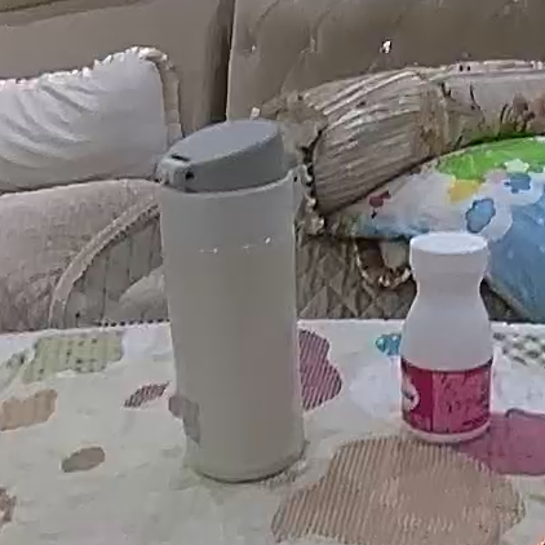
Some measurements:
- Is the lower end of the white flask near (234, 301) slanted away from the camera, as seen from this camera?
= yes
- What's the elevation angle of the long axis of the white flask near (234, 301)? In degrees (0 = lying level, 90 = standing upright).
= 88 degrees
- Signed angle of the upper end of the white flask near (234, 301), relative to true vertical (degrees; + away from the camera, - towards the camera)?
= -2
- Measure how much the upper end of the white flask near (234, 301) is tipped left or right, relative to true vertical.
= 1 degree right
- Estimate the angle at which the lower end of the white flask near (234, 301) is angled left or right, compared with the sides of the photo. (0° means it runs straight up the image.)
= 4 degrees right
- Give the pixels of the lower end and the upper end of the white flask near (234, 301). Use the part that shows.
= (251, 481) and (227, 121)
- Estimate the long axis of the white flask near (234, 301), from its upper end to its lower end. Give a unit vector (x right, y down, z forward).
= [0.05, 0.94, 0.35]
